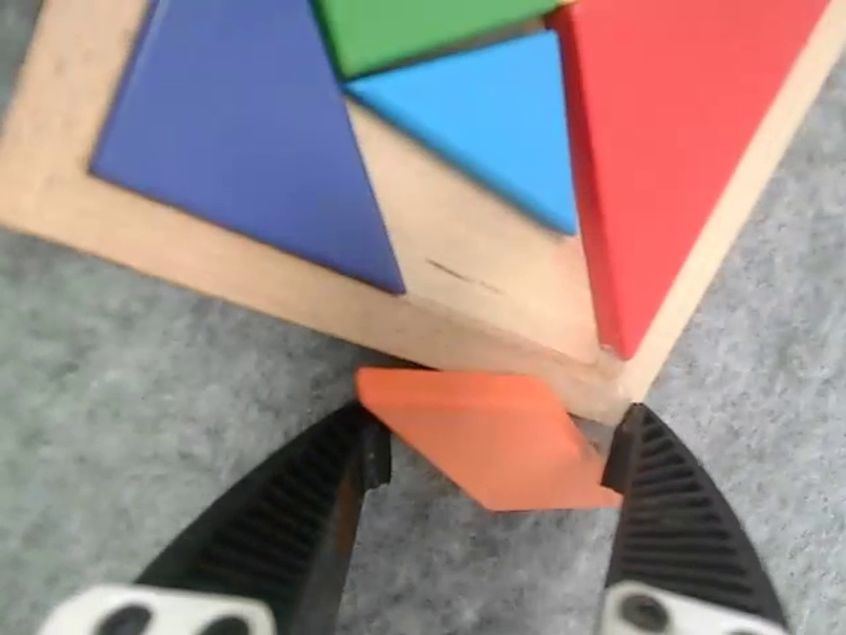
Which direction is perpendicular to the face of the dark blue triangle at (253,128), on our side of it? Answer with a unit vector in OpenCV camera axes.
[0.35, 0.33, -0.87]
